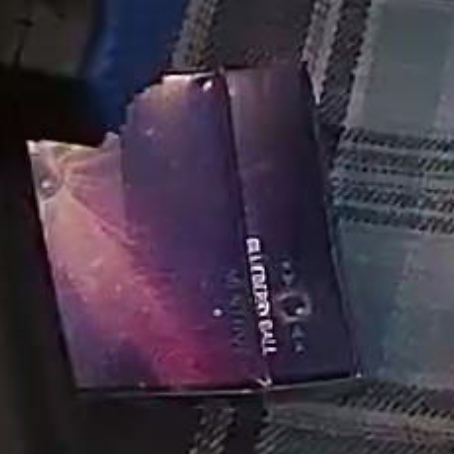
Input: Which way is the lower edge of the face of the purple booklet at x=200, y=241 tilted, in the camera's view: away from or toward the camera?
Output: Toward the camera.
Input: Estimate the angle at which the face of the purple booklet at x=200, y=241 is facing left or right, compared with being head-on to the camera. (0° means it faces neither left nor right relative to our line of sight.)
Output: 9 degrees left.
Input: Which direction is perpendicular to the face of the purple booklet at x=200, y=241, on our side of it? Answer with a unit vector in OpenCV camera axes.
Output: [-0.14, -0.25, -0.96]
